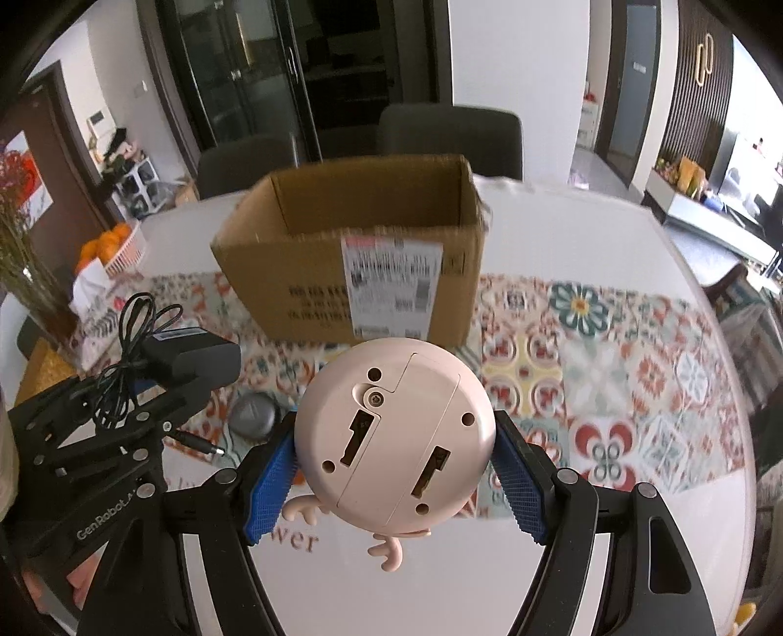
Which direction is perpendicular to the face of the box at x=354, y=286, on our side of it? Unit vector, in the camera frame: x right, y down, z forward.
x=-0.10, y=0.79, z=-0.60
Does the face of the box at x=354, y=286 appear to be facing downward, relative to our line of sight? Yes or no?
yes
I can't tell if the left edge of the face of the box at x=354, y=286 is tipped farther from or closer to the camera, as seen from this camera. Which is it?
farther
